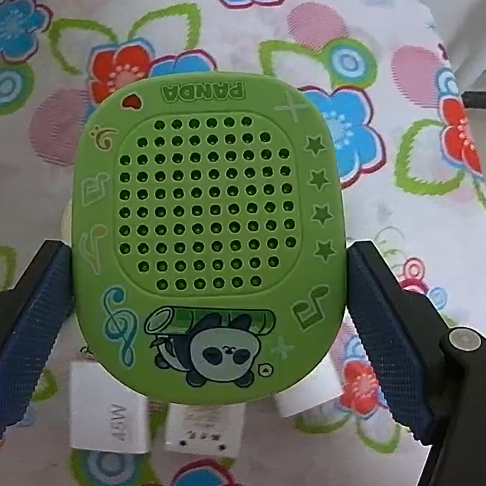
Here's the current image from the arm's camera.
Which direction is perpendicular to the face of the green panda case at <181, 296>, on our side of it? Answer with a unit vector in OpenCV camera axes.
x=0.05, y=-0.05, z=-1.00

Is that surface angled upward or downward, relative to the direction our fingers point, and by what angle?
32° up

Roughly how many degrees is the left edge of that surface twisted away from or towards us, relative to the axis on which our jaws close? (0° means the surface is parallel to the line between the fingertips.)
1° away

